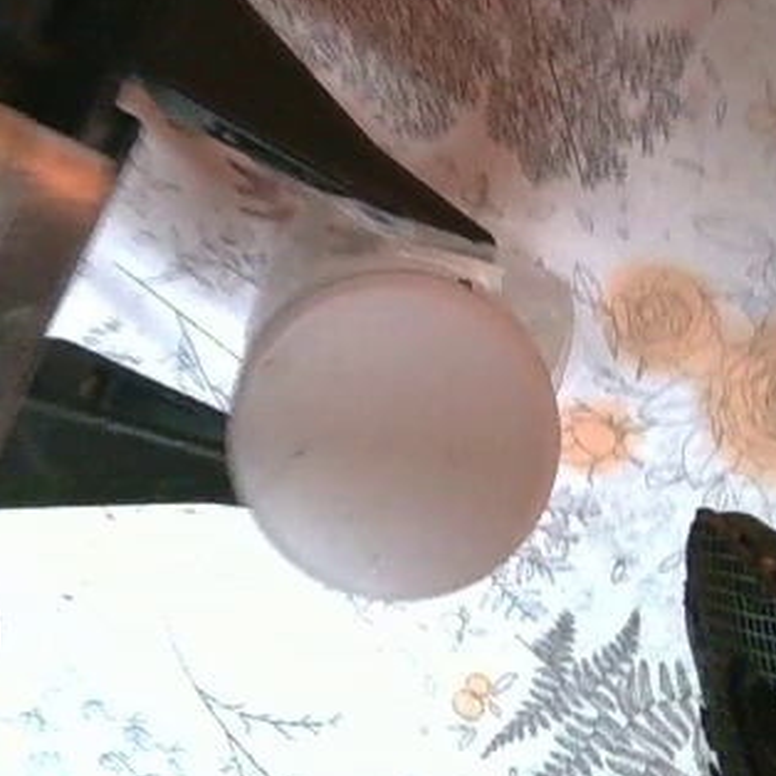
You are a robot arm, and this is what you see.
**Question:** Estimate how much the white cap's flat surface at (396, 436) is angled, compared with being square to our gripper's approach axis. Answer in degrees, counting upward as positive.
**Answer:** 30

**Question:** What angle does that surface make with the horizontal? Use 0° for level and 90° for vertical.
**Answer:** 5 deg

